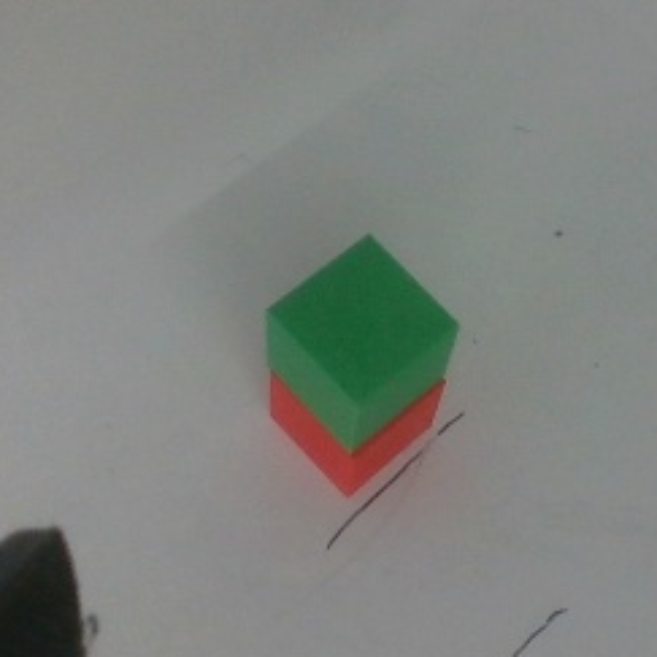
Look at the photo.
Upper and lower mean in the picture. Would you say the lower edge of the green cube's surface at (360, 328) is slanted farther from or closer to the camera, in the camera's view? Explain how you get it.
Normal (right, down, forward): (-0.04, -0.31, -0.95)
Result: Closer
